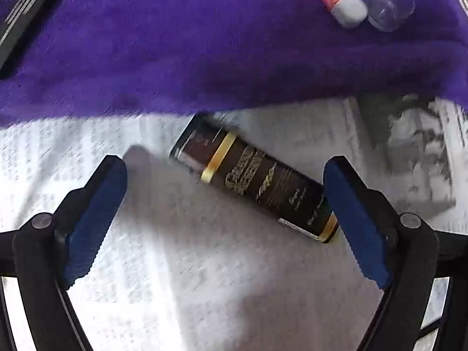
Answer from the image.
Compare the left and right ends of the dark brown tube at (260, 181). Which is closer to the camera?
left
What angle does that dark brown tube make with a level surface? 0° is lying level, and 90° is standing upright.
3°
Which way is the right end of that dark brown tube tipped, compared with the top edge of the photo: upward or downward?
down
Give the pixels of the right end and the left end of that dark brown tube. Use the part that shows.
(339, 226) and (183, 131)
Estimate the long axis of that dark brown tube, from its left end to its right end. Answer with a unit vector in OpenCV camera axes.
[0.84, 0.53, 0.12]
